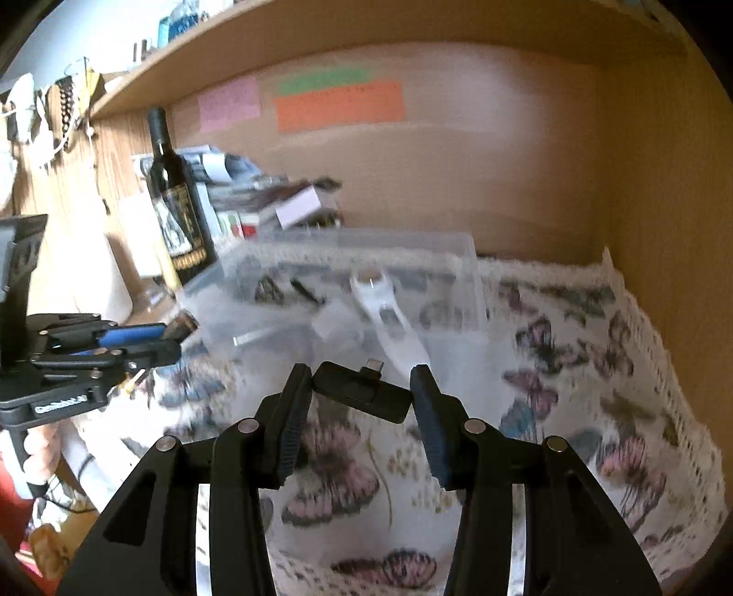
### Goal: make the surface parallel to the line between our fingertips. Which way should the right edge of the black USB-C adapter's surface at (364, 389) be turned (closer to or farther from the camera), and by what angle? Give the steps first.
Normal (right, down, forward): x=0.03, y=-0.54, z=-0.84
Line between the fingertips: x=1.00, y=0.00, z=0.03
Result: turn it 1 degree closer to the camera

